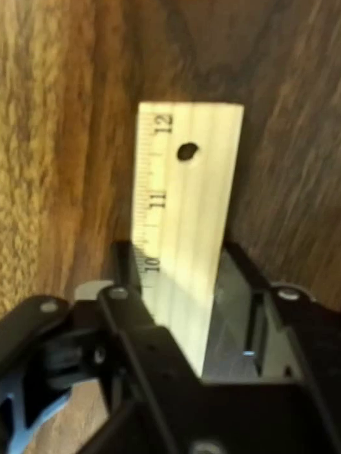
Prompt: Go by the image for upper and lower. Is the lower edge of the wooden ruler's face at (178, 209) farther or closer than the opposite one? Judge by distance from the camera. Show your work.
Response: Normal (right, down, forward): [0.18, 0.44, -0.88]
Result: farther

